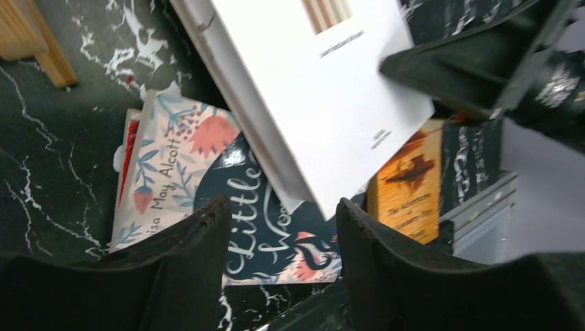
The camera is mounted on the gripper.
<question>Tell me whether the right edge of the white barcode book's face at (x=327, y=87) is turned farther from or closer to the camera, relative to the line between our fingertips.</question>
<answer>farther from the camera</answer>
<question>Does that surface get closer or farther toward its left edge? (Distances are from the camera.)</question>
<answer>closer</answer>
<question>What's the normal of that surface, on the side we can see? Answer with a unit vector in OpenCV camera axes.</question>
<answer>(0.59, 0.01, -0.81)</answer>
